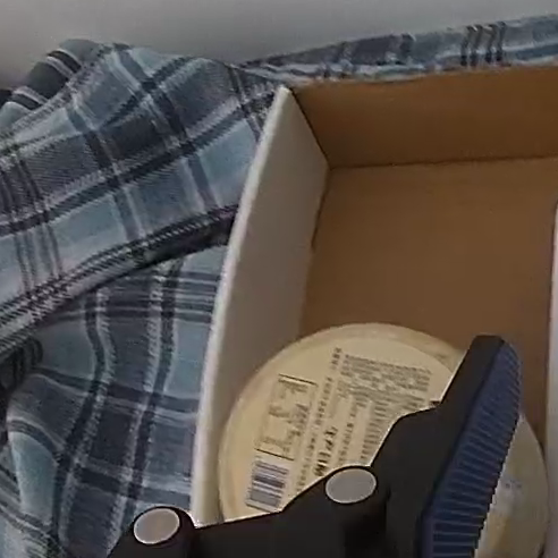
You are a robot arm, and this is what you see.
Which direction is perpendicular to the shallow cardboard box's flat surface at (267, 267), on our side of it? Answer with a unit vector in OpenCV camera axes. [0.88, -0.05, -0.47]
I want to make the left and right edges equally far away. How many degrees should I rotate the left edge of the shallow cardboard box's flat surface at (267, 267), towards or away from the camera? Turn it away from the camera by 61°.
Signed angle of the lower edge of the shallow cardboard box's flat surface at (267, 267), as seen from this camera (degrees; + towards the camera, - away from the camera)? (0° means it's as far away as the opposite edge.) 7
